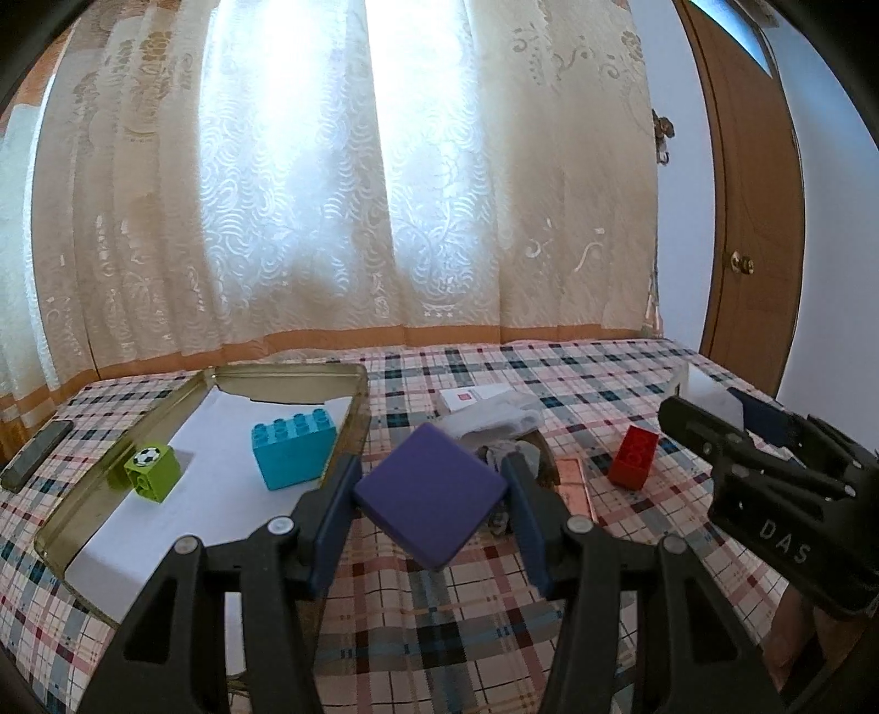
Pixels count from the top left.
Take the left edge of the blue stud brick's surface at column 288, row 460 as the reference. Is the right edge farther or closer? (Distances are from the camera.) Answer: farther
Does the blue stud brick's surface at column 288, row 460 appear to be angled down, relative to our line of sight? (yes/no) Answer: yes
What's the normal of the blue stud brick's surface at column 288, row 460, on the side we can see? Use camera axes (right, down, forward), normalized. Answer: [0.52, 0.20, -0.83]
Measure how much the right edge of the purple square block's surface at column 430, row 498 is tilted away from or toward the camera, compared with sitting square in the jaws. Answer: toward by 2 degrees
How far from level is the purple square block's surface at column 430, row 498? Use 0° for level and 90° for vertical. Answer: 23 degrees
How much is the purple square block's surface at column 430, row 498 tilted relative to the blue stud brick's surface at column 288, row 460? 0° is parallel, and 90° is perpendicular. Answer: 63 degrees
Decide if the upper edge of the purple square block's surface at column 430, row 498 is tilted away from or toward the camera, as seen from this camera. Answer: away
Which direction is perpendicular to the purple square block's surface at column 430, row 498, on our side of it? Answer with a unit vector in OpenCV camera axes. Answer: [0.01, -0.70, -0.72]
